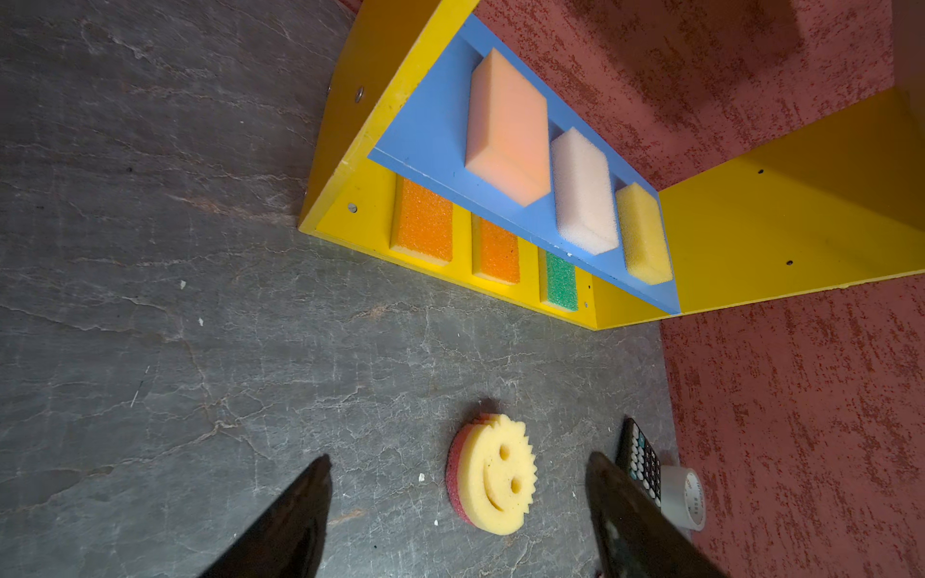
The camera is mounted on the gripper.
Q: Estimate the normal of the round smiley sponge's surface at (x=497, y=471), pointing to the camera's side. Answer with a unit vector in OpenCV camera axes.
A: (0.63, -0.25, -0.73)
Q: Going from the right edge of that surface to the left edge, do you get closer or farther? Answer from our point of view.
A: Closer
